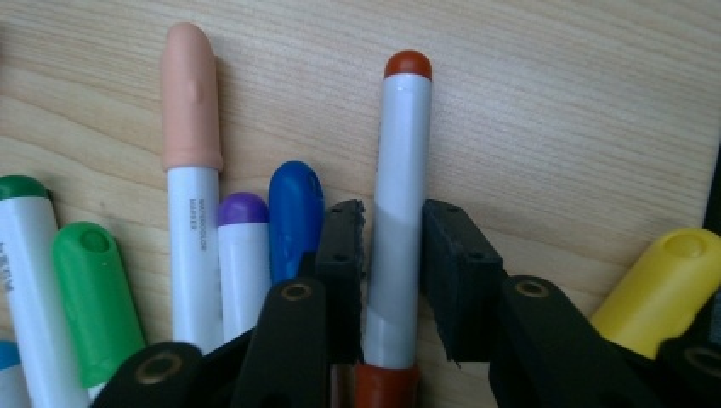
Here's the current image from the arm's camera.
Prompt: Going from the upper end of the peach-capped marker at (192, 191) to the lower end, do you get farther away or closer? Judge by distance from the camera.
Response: Closer

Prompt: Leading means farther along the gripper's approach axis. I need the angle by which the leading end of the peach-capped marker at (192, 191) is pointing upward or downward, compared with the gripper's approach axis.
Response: Up by 66 degrees

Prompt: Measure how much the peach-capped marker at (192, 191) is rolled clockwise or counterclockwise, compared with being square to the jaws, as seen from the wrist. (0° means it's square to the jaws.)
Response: CCW by 5 degrees

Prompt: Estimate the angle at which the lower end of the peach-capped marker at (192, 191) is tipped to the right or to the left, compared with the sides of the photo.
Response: Right by 1 degree

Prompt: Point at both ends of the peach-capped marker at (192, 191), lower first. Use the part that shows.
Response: (197, 354) and (189, 23)

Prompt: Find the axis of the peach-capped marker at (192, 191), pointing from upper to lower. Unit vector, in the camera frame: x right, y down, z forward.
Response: [0.08, 0.99, -0.11]

